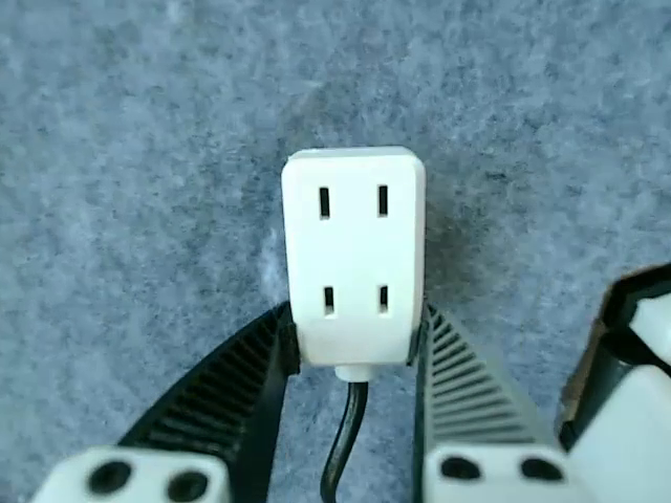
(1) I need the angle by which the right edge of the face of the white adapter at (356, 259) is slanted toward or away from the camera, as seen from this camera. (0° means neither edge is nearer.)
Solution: 1° toward.
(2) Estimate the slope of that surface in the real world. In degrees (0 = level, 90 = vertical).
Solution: 3°.
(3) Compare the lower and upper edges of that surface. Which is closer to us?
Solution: Upper.
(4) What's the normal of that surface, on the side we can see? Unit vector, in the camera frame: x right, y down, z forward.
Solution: x=-0.06, y=0.36, z=-0.93
